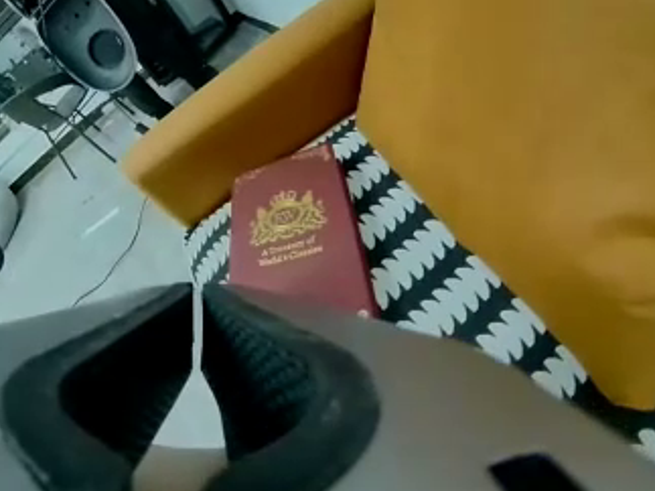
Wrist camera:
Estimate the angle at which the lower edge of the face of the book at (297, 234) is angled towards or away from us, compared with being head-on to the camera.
25° towards
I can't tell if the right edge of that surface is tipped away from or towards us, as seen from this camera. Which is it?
Towards
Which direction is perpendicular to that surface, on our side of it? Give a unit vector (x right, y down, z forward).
(-0.28, -0.36, -0.89)
